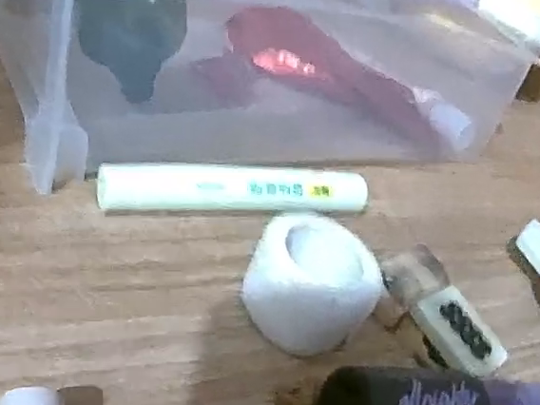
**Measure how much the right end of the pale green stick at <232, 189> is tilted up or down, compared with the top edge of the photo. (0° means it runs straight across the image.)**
2 deg down

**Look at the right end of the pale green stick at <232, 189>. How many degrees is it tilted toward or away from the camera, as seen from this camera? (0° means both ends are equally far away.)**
27 deg away

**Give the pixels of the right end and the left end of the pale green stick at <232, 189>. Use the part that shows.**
<368, 195> and <94, 188>

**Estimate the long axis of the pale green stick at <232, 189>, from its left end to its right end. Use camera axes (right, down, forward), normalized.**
(0.87, 0.01, 0.48)

